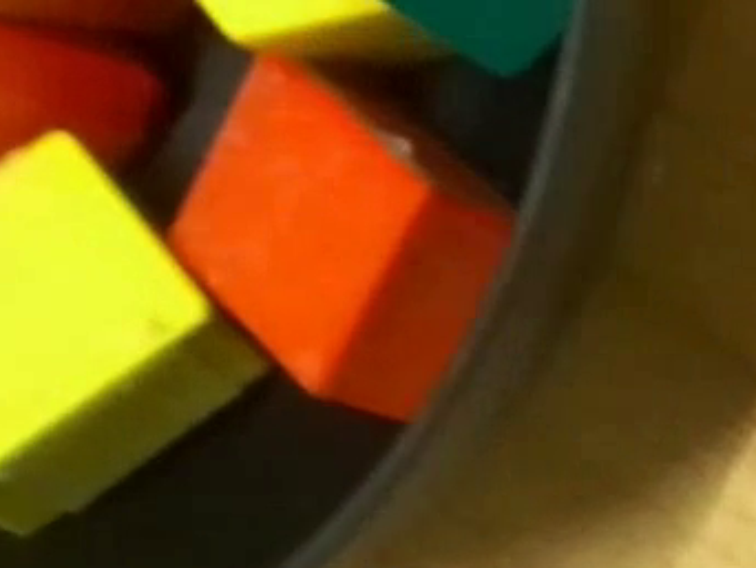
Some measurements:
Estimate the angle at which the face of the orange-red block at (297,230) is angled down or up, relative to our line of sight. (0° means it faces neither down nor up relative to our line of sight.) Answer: 10° up
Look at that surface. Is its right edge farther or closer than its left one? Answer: closer
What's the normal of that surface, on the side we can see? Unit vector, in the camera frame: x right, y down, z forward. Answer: (-0.59, -0.12, -0.80)
